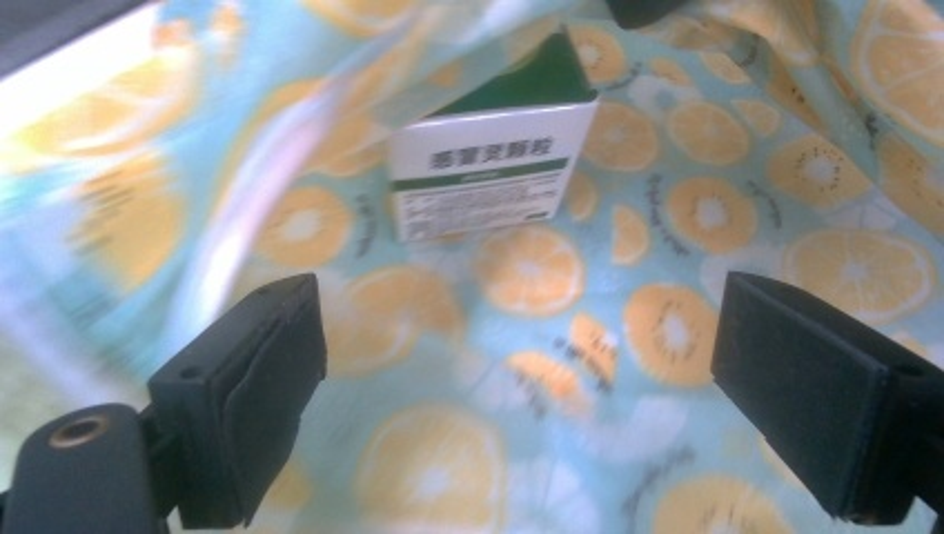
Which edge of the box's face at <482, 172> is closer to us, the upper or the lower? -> upper
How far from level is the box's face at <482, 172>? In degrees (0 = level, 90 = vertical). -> 87 degrees
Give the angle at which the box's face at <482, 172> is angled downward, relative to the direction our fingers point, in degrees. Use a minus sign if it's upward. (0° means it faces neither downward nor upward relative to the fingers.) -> 43
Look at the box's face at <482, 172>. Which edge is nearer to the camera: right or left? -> left
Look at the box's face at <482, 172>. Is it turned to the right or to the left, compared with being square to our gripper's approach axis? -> right
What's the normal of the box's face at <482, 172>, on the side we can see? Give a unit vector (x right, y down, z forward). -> [0.24, 0.85, -0.48]
